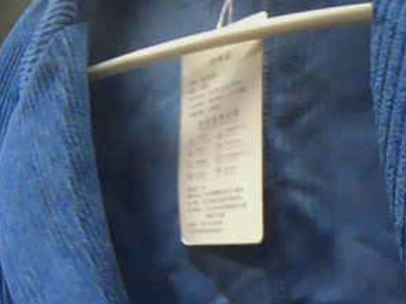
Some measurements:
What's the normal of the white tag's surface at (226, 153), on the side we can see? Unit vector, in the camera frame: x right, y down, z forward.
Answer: [-0.64, 0.02, -0.77]
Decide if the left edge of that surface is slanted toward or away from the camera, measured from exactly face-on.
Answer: Away from the camera
